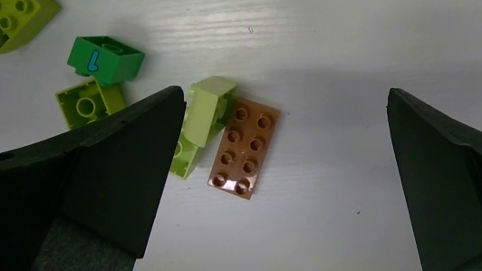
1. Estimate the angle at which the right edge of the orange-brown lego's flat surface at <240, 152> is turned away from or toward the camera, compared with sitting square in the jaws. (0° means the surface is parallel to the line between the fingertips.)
2 deg toward the camera
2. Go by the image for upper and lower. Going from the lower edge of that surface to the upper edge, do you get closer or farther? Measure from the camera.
closer
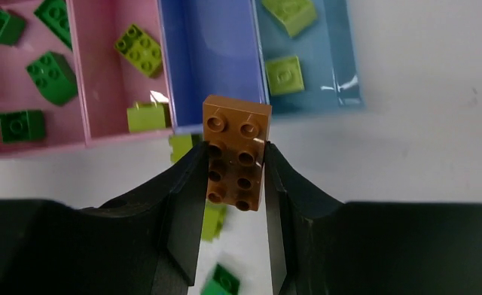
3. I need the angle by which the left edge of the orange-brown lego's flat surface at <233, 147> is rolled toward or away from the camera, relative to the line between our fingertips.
9 deg away from the camera
